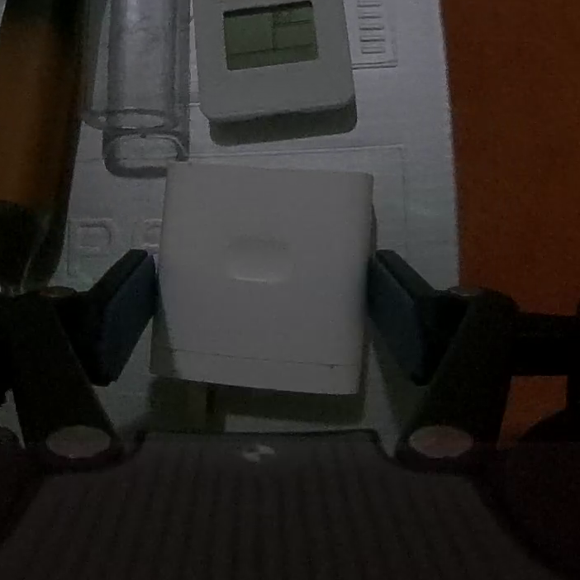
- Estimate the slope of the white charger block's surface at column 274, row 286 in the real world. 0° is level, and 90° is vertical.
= 2°.
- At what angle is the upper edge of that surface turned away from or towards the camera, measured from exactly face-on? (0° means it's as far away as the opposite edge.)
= 3° towards the camera.
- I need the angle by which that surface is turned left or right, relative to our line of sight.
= 3° left.
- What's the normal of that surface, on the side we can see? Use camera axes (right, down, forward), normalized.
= [-0.04, 0.06, -1.00]
